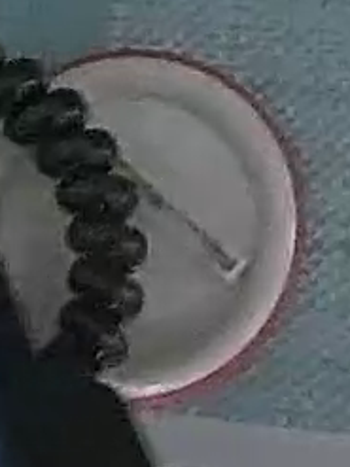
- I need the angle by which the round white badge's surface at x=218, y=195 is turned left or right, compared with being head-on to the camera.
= 1° left
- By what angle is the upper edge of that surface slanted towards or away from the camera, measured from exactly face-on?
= 6° away from the camera
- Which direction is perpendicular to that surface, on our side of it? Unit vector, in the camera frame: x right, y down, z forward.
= [-0.06, -0.07, -1.00]
